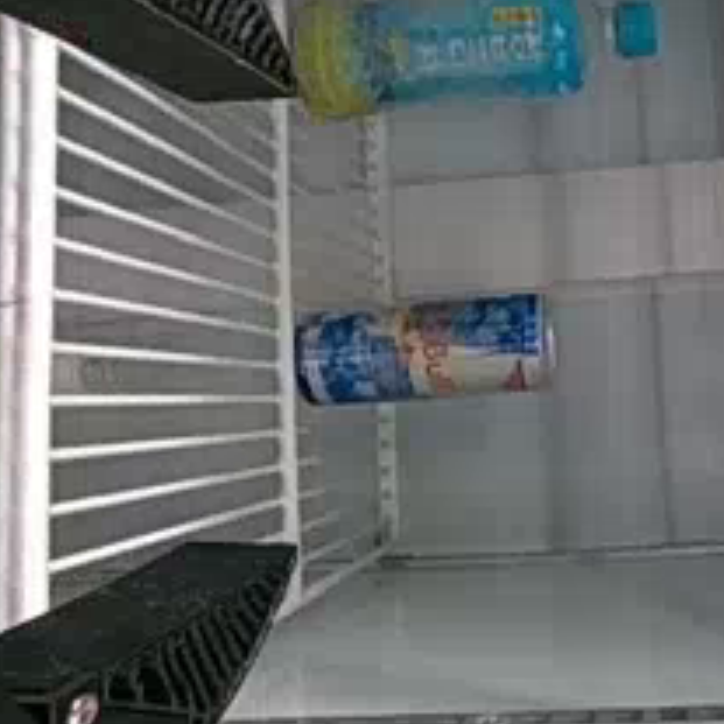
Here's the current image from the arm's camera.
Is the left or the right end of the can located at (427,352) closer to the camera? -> The right end.
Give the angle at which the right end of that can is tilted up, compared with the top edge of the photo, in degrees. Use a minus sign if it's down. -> 5
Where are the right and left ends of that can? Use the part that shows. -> (551,342) and (296,364)
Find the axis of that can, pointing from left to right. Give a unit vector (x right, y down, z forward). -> x=0.94, y=-0.08, z=-0.33
